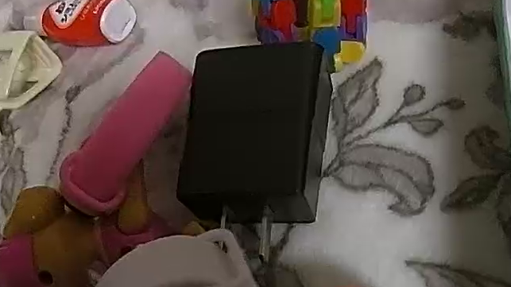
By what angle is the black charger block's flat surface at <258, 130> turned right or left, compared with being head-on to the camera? 13 degrees left
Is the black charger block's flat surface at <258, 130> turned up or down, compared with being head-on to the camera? Up
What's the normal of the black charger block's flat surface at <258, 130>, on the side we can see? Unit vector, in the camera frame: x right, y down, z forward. [-0.21, -0.42, -0.88]
